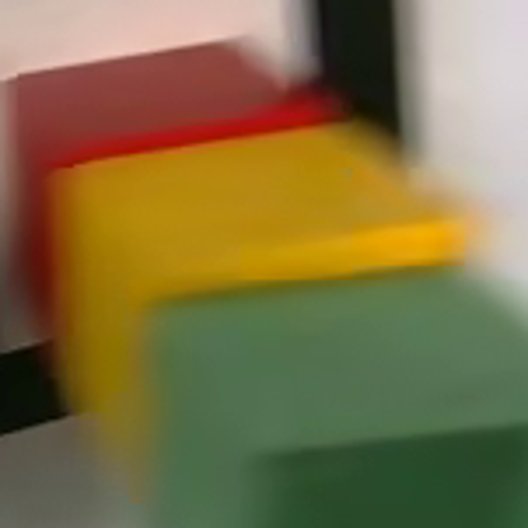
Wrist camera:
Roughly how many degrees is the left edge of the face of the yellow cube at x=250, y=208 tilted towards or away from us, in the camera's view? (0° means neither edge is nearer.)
Away by 3°.

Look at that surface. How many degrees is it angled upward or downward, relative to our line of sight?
Up by 66°.

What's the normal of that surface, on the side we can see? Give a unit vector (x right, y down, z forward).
(-0.01, -0.90, -0.44)

